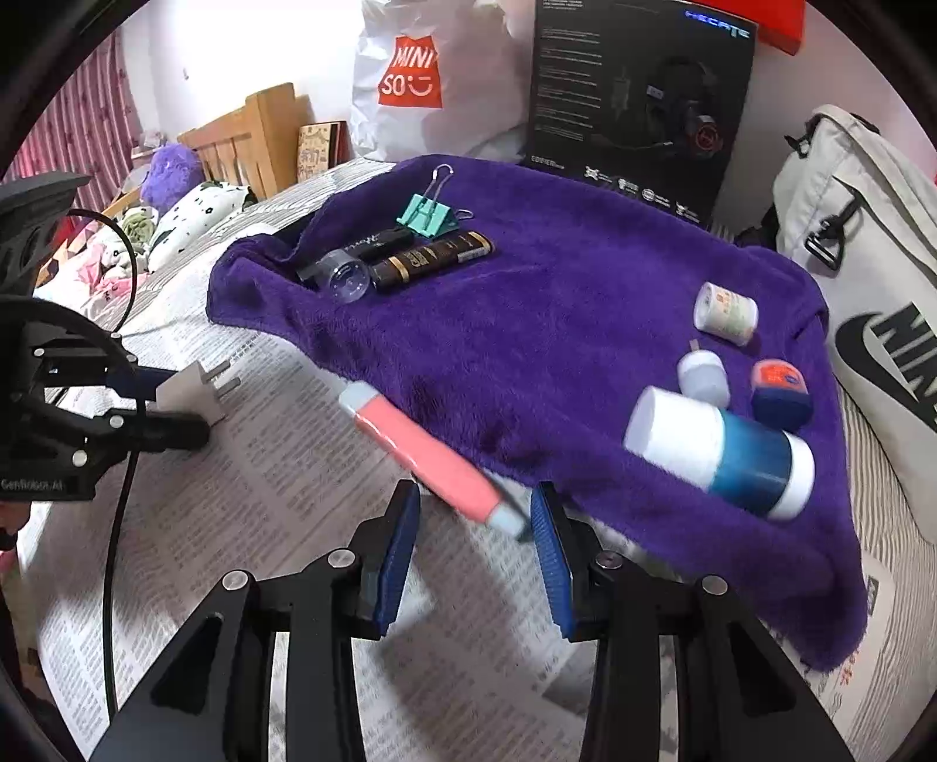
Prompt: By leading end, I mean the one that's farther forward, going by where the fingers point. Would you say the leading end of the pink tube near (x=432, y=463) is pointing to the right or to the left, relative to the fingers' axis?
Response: to the left

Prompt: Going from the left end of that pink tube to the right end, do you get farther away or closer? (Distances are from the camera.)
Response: closer

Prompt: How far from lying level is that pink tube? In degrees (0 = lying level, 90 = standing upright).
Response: 2 degrees

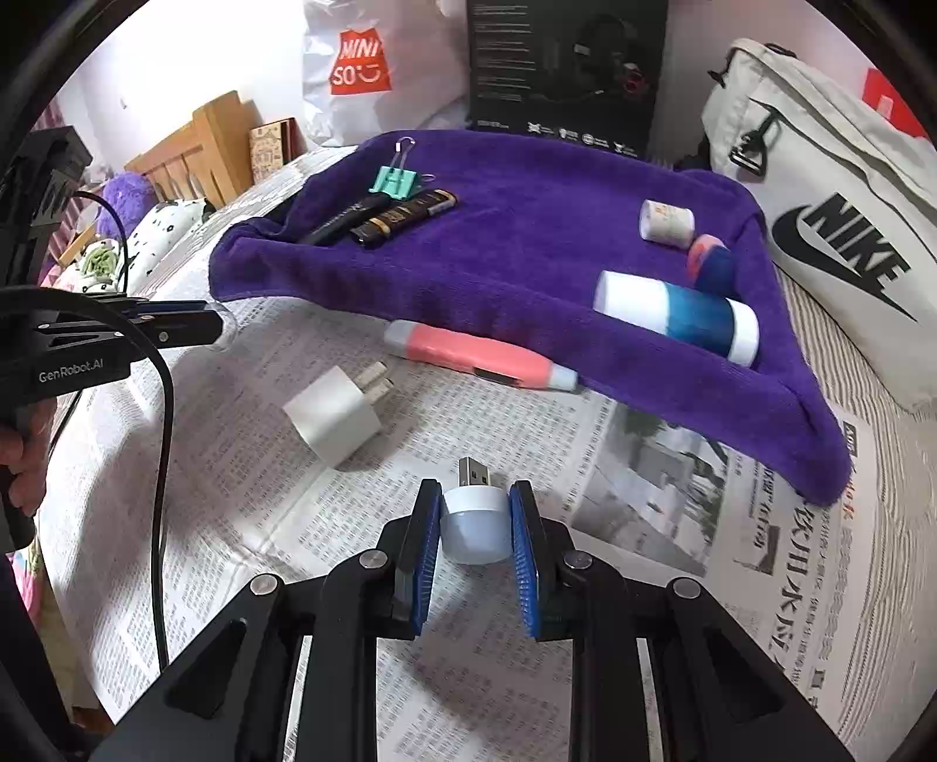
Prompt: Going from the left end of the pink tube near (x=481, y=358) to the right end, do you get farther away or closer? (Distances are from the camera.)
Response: closer

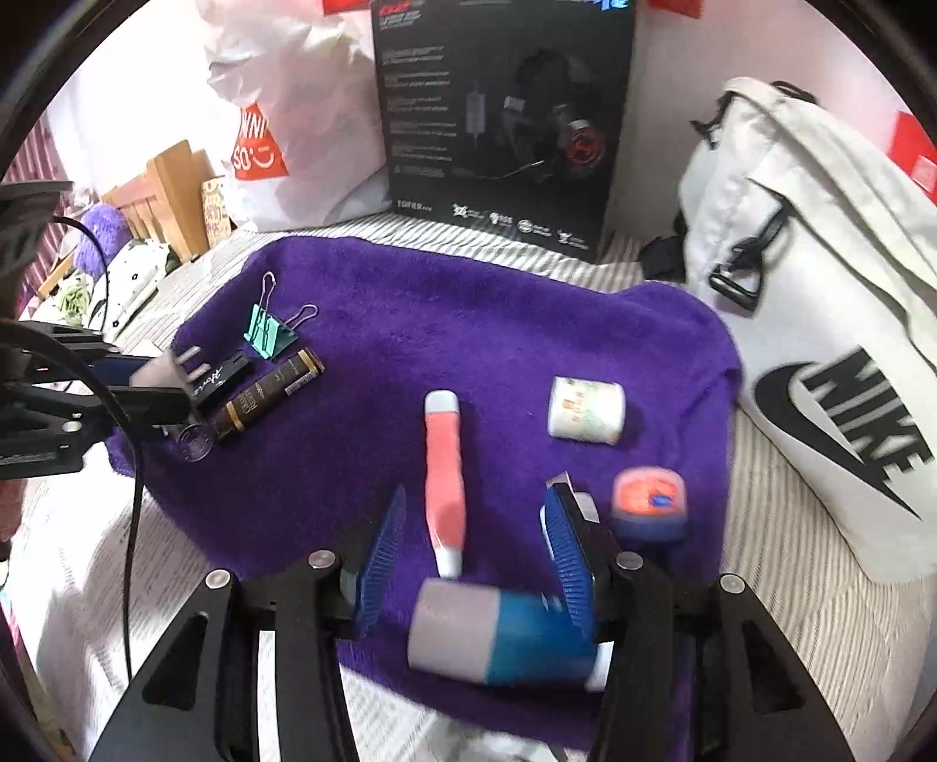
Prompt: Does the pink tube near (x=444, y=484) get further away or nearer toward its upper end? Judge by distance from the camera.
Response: further away

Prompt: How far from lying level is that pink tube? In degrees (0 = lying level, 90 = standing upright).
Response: 3 degrees

